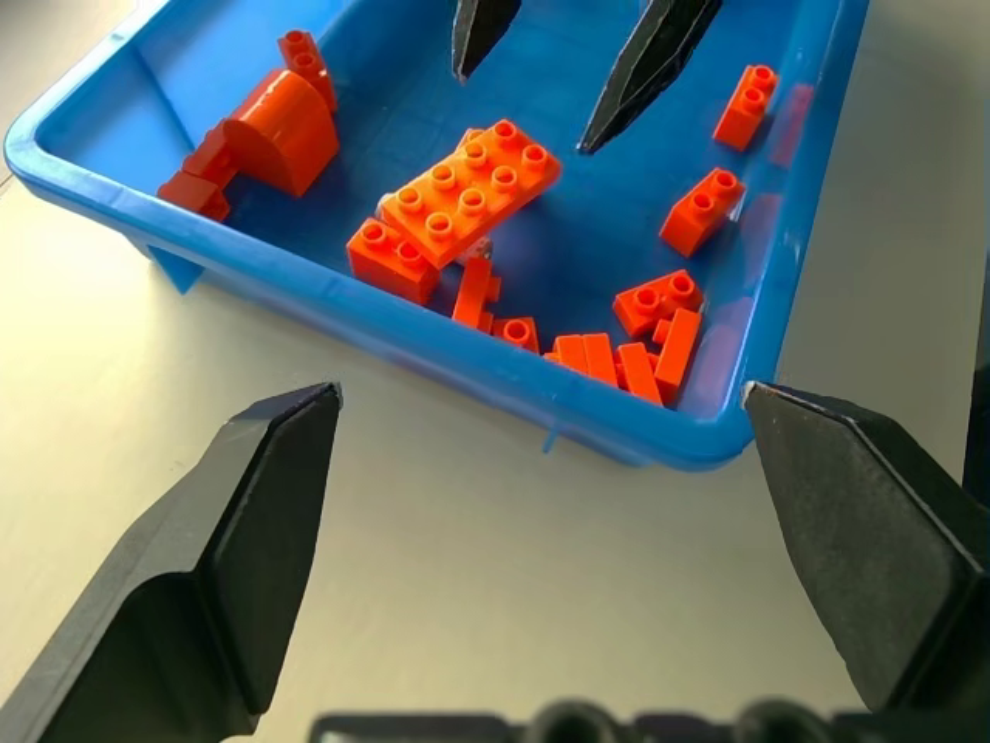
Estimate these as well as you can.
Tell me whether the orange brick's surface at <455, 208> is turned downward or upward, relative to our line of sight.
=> up
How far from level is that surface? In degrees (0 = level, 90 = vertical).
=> 1 degree
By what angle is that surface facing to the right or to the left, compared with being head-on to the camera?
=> right by 1 degree
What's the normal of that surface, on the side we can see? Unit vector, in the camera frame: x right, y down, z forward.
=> x=0.06, y=-0.37, z=-0.93
